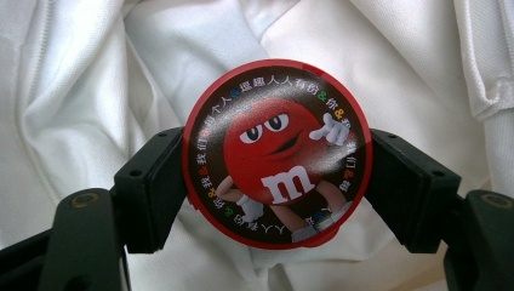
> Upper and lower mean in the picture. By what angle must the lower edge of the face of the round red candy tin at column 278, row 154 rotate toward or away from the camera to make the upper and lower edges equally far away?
turn it toward the camera by 2 degrees
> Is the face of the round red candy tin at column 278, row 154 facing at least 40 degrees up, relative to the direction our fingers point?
no
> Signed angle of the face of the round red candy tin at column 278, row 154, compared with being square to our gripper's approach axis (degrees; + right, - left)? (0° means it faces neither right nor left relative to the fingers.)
0
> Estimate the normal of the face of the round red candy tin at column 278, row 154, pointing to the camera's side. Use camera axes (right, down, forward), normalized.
(-0.01, 0.00, -1.00)
